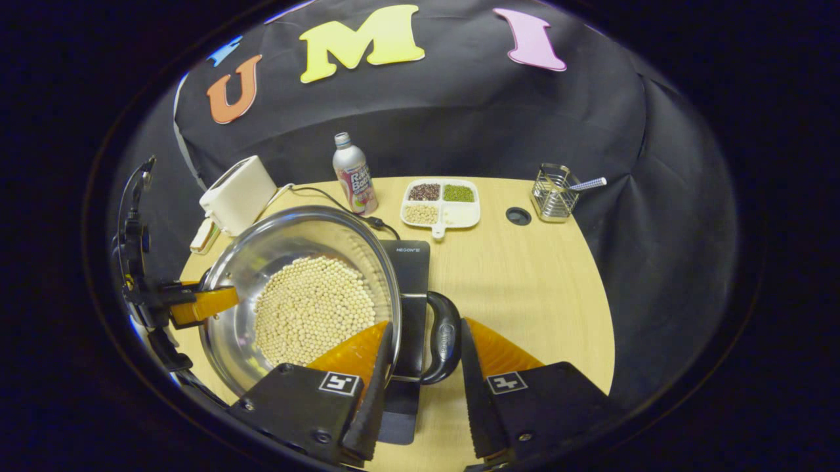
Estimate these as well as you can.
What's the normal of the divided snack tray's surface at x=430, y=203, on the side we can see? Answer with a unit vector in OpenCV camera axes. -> (-0.13, -0.63, -0.77)
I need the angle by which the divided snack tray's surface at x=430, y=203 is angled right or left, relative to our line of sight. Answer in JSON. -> {"direction": "left", "degrees": 8}
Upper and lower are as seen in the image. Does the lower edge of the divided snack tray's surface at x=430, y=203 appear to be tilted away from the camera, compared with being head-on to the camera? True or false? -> false
